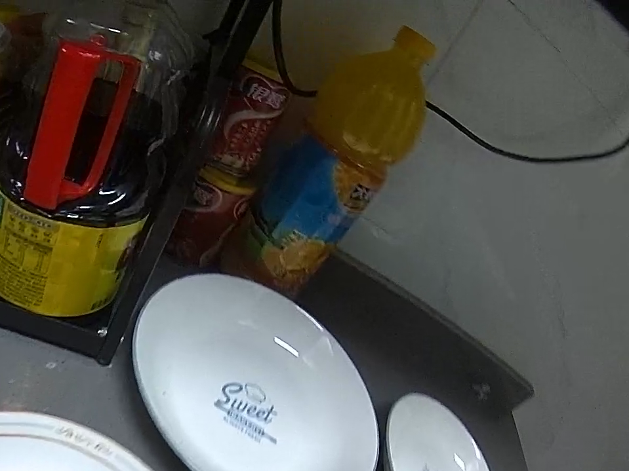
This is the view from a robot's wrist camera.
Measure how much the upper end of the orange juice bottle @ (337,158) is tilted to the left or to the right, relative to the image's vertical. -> 32 deg right
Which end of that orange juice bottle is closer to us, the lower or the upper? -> upper
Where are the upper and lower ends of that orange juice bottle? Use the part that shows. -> (415,31) and (252,288)
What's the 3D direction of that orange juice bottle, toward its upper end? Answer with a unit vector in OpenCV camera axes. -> [0.55, -0.77, -0.32]
